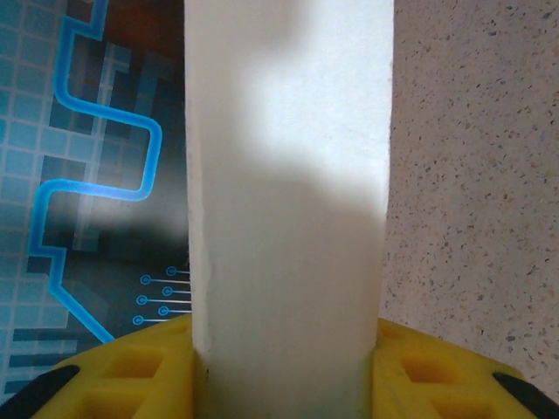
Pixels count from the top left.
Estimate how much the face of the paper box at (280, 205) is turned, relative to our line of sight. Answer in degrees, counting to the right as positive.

3

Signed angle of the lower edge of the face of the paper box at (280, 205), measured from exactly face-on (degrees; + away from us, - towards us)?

4

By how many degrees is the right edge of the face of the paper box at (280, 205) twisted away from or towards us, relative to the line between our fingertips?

4° away

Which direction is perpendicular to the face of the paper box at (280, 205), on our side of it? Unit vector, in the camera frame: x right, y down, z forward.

[0.05, 0.09, -0.99]

